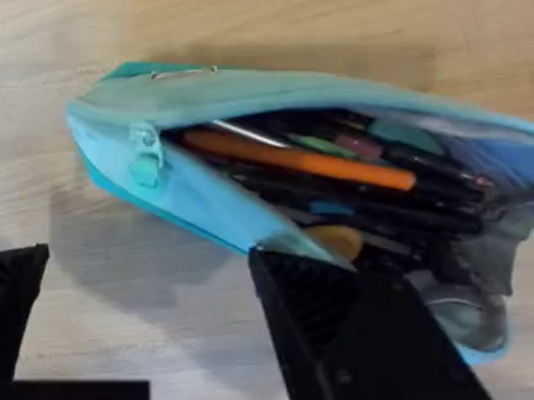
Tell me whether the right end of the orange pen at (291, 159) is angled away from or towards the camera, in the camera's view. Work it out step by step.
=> Ends: right (415, 183); left (182, 137)
Axis, left to right (right, down, forward): x=0.97, y=0.21, z=0.14
Result: Away
